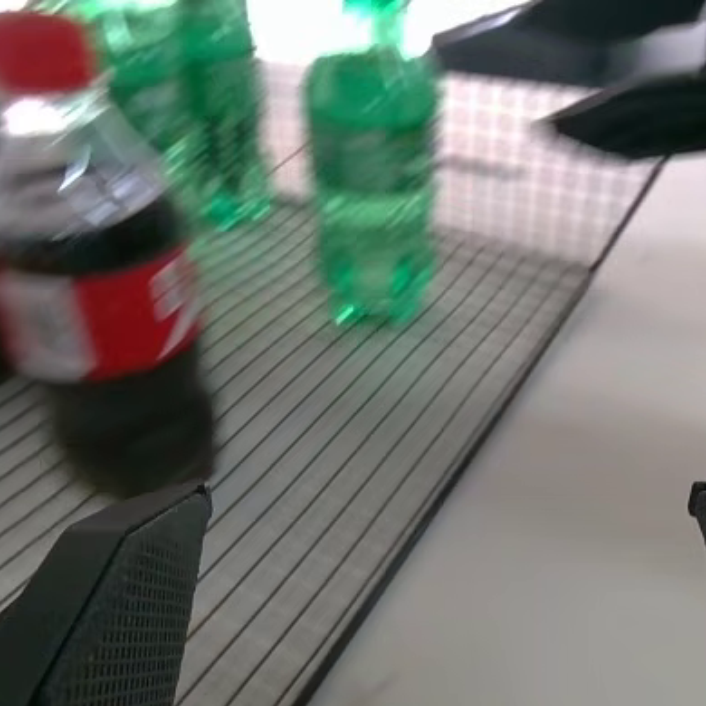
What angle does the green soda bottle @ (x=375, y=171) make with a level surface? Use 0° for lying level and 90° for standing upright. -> 87 deg
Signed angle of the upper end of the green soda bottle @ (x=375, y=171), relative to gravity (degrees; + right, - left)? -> -3
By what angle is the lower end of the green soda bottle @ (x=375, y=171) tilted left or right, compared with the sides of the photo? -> 3 deg right
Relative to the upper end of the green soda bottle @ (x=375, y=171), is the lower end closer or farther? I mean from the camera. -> farther
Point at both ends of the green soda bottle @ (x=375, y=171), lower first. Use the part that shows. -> (x=382, y=321) and (x=367, y=0)
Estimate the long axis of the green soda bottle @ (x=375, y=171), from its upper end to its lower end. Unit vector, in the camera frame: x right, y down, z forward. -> (0.06, 0.82, 0.56)
